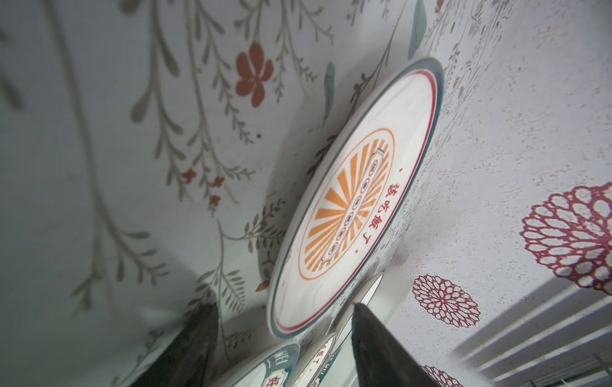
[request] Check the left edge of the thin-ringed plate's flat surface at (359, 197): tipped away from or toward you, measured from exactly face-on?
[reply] toward me
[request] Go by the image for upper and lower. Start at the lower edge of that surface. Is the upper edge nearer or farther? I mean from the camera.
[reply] nearer
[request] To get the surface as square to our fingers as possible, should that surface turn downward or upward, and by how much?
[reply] turn it 12° upward
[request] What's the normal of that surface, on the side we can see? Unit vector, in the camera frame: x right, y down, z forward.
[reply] x=0.73, y=0.45, z=-0.51
